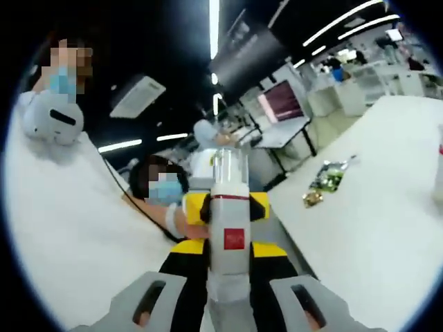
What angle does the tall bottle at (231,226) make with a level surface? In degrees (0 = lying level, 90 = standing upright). 38°.
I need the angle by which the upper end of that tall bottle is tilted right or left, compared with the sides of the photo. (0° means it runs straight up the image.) 1° right.
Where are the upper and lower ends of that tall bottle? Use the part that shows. (231,149) and (230,302)
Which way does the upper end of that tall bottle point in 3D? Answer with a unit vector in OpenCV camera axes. x=0.03, y=-0.91, z=0.41
